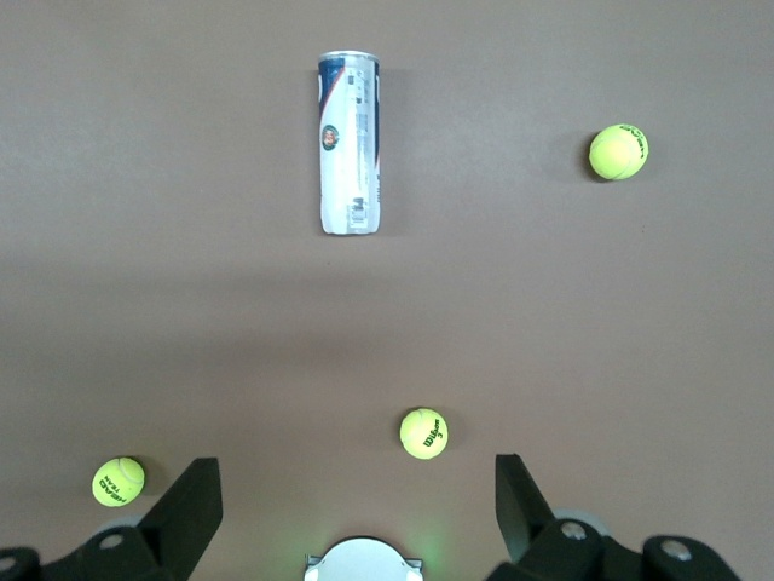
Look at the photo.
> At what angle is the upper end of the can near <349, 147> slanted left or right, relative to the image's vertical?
1° left.
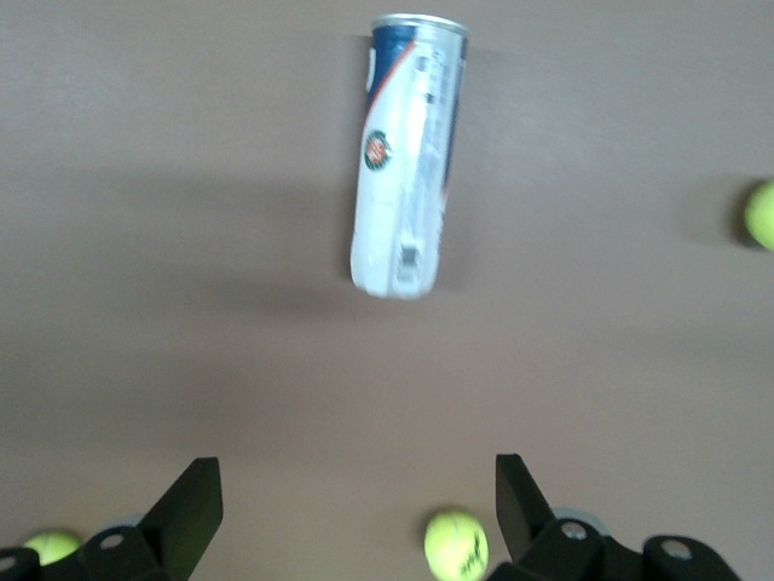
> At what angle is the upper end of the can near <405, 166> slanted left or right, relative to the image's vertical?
6° right.
